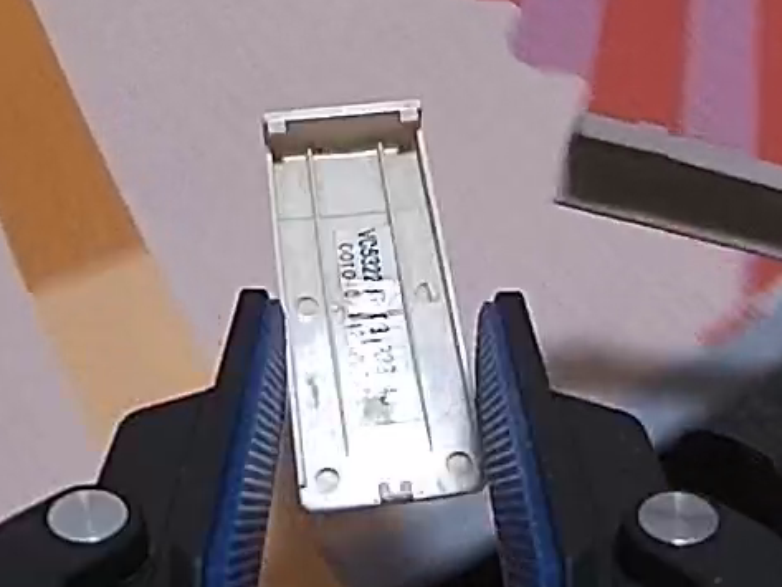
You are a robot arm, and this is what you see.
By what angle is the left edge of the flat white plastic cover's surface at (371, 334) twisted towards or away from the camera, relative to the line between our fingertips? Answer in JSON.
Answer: {"direction": "away", "degrees": 3}
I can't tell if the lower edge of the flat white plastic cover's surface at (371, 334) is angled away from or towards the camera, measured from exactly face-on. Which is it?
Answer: Towards
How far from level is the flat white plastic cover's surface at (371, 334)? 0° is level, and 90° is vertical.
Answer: 9°
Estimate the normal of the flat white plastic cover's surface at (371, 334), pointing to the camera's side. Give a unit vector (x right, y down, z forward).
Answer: x=-0.02, y=-0.45, z=-0.89
